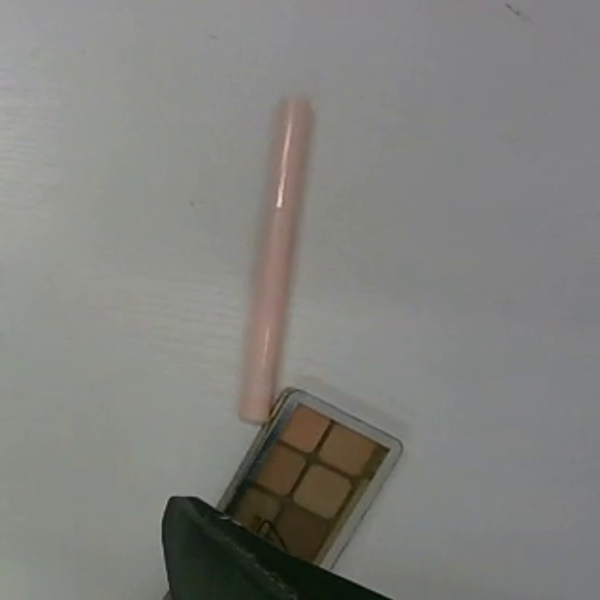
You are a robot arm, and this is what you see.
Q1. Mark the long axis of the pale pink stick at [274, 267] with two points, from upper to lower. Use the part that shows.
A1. [297, 98] and [252, 422]

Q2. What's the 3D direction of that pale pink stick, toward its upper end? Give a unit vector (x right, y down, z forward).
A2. [0.11, -0.99, 0.07]

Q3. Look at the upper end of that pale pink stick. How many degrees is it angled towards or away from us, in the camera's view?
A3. away from us by 6°

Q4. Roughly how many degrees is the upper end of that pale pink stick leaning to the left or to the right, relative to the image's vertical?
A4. to the right by 8°

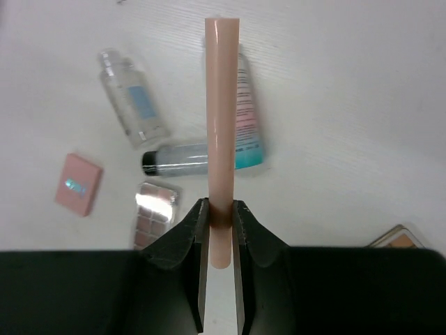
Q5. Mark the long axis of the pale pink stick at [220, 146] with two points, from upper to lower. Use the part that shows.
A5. [221, 18] and [219, 268]

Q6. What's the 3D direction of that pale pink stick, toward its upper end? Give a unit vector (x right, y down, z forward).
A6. [0.01, -0.87, -0.49]

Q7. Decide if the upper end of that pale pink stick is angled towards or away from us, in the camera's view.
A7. towards us

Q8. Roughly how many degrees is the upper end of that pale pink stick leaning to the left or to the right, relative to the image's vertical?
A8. to the right by 1°

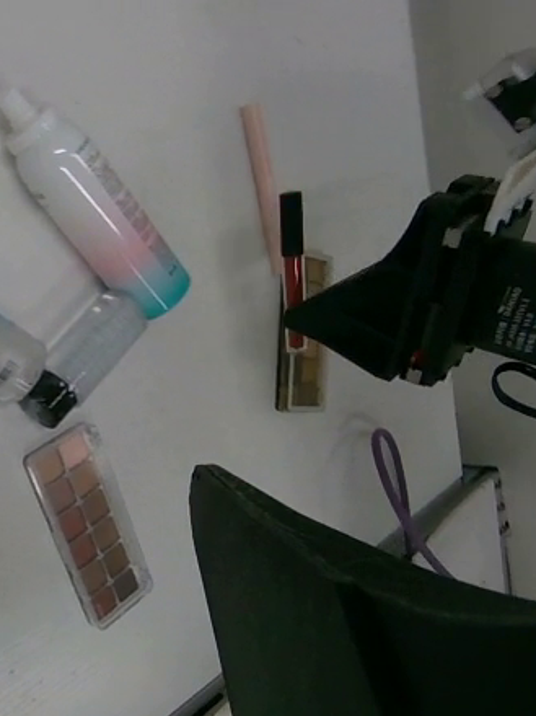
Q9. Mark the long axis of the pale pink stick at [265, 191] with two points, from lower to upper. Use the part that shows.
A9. [279, 275] and [251, 104]

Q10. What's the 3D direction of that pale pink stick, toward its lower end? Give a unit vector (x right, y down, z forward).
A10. [0.16, 0.95, 0.27]

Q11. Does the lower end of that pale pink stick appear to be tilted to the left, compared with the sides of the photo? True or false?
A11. false

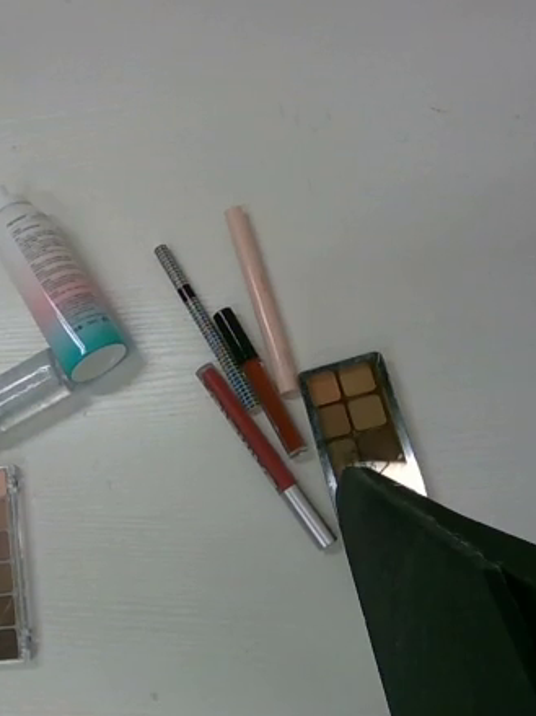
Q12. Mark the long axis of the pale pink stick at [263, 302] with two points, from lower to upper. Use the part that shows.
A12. [293, 395] and [233, 207]

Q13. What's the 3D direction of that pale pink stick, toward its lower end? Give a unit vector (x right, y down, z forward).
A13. [0.28, 0.92, -0.27]

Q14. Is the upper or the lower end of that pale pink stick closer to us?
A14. the lower end

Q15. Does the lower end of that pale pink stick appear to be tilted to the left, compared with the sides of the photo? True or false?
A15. false

